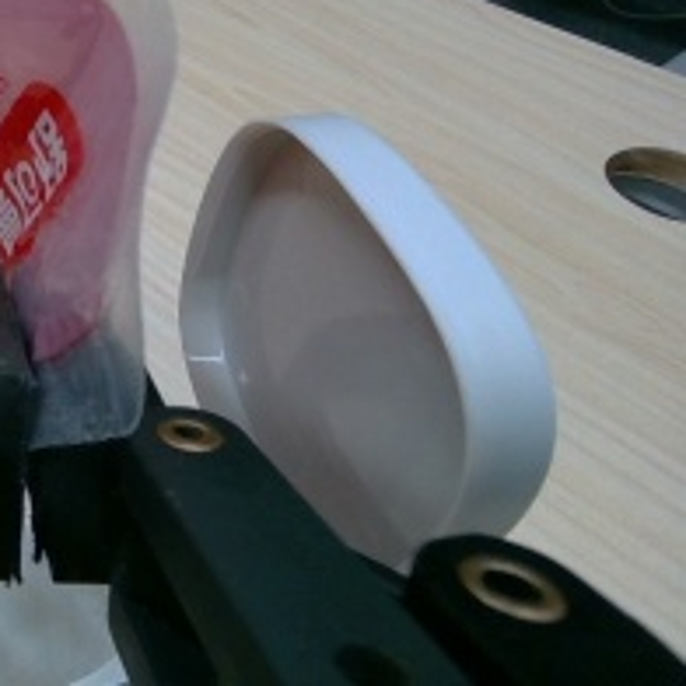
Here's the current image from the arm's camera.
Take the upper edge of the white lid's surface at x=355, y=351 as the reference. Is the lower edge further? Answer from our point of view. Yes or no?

Yes

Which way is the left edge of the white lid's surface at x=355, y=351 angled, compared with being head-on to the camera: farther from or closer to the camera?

Farther

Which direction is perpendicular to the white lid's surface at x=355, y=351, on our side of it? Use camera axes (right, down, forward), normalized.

(-0.85, 0.16, -0.51)

